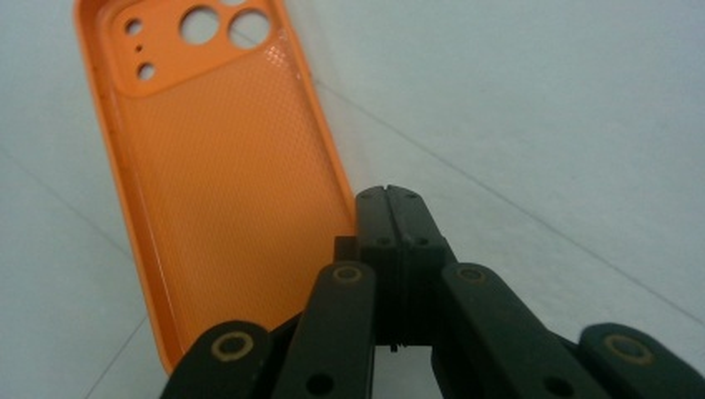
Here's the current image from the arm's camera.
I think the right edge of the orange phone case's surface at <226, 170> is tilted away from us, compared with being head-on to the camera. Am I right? no
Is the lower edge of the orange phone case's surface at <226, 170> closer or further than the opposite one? closer
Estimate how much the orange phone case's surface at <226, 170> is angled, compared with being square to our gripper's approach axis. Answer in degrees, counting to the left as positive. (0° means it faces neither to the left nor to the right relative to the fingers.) 7
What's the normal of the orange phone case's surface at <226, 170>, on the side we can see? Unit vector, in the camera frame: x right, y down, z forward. x=-0.10, y=-0.14, z=-0.99
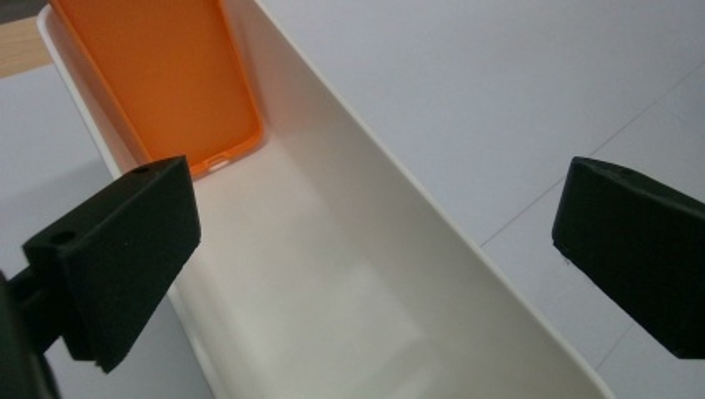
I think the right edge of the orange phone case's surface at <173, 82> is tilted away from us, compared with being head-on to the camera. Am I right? yes
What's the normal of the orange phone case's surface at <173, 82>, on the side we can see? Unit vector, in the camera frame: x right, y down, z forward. x=0.57, y=0.46, z=-0.68
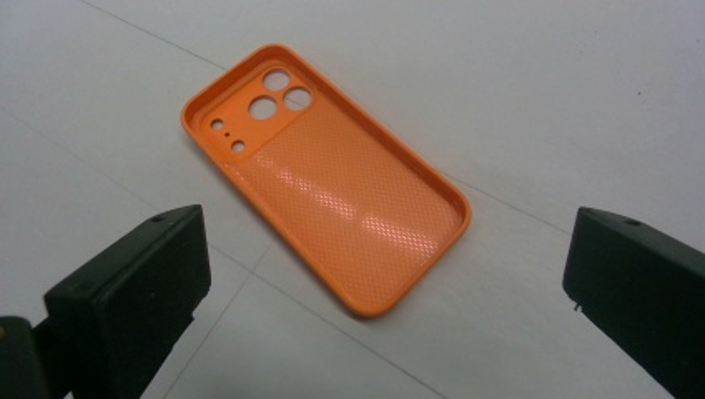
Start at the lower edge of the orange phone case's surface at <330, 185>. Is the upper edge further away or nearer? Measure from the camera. further away
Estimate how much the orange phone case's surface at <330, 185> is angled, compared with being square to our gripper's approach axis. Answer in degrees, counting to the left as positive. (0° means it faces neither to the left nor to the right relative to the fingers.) 5
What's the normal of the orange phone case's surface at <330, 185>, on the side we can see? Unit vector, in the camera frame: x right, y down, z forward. x=-0.06, y=-0.36, z=-0.93
